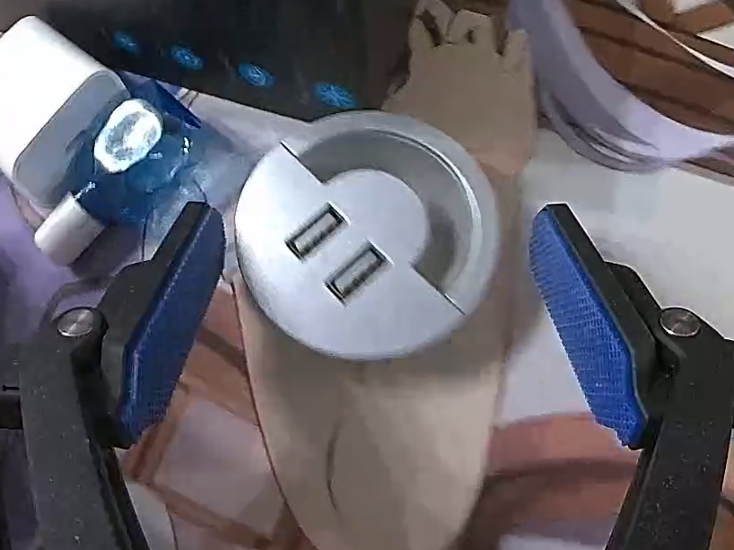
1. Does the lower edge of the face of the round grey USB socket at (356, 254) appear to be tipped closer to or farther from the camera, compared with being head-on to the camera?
Closer to the camera
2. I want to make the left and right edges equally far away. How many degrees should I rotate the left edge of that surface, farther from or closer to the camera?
Turn it 1° closer to the camera
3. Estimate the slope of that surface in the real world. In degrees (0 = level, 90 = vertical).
7°
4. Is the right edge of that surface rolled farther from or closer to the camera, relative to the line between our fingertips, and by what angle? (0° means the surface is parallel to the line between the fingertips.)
1° farther from the camera
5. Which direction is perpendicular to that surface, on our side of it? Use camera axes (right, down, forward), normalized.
x=0.00, y=-0.35, z=-0.94
